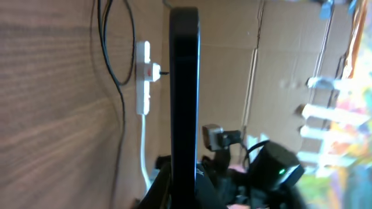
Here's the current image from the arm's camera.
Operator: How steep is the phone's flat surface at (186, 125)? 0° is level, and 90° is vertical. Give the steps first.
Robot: Normal (right, down, forward): (0.03, 0.30, -0.95)
Up: (1.00, 0.07, -0.03)
Result: 85 deg
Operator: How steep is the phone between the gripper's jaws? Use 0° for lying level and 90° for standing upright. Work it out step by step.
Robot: Ends: lower (183, 208); upper (184, 7)
Axis, upper to lower (right, down, forward): (-0.01, 0.95, 0.30)
Up: (1.00, 0.07, -0.03)
Result: 3 deg
